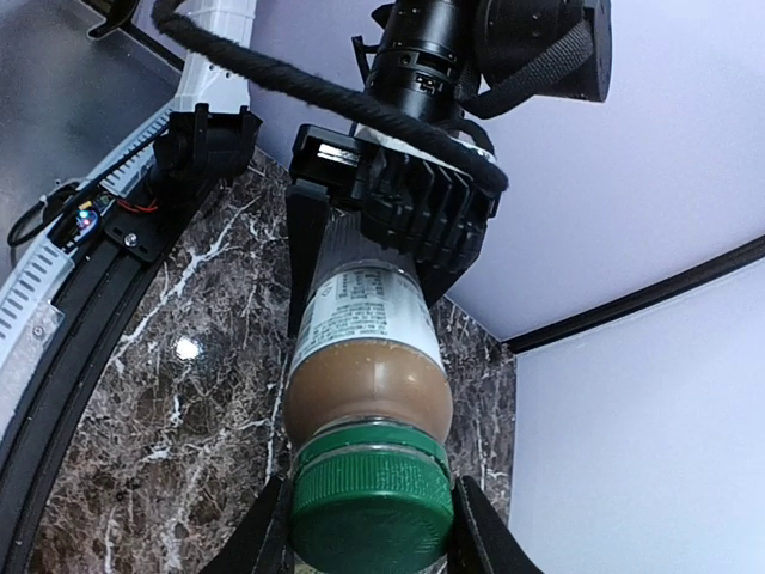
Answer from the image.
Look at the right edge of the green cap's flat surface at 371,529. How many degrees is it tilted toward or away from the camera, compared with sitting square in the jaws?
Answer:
1 deg away
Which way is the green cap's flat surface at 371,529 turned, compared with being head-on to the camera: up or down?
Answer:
Down
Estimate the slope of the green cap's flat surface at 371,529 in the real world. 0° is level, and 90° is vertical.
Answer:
58 deg
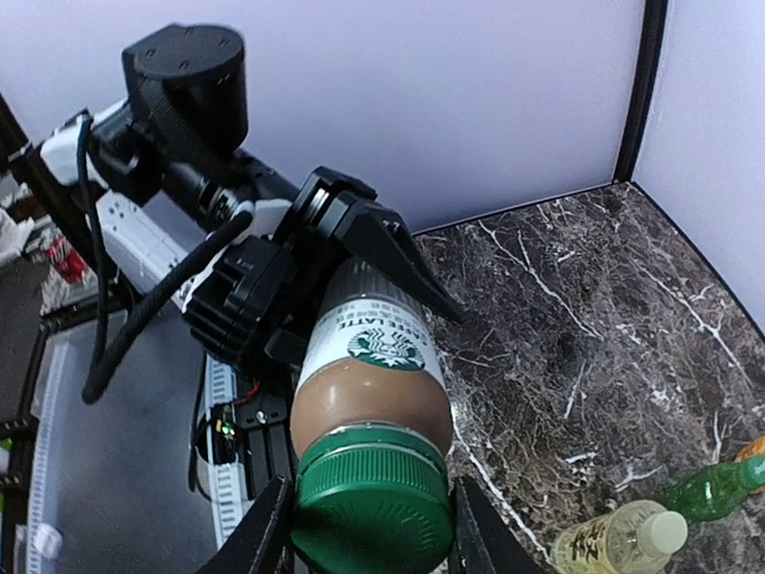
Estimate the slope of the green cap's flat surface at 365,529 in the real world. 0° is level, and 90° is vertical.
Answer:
50 deg
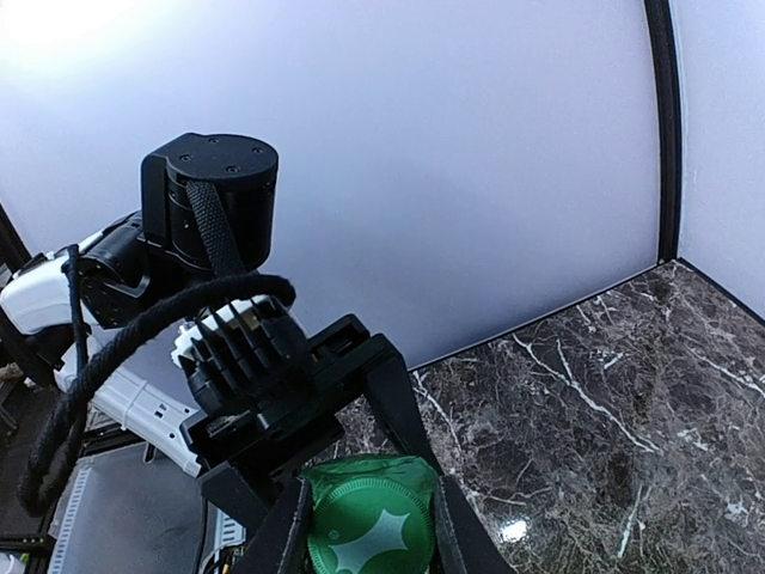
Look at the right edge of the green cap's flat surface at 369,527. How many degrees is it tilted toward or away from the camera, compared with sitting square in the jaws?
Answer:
1 deg away
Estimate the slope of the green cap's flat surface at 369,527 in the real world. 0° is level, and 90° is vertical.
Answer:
40 deg
